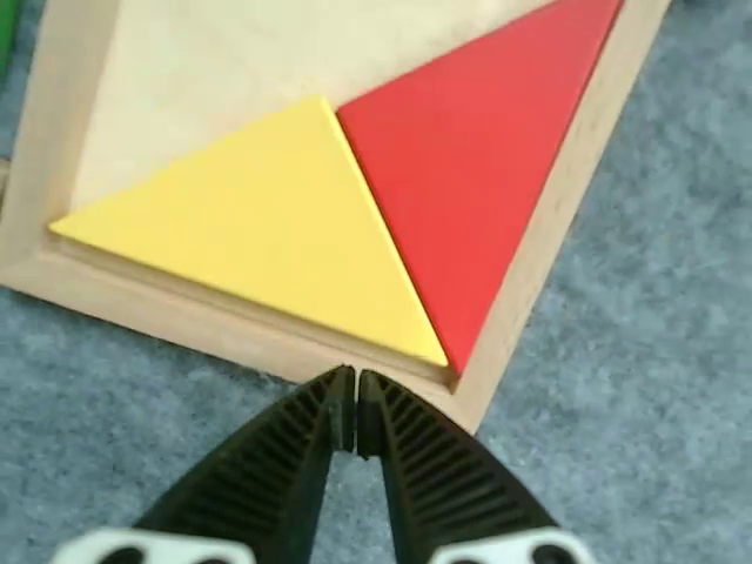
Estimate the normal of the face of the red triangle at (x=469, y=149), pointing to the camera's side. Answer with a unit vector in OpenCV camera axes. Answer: [-0.05, 0.17, -0.98]
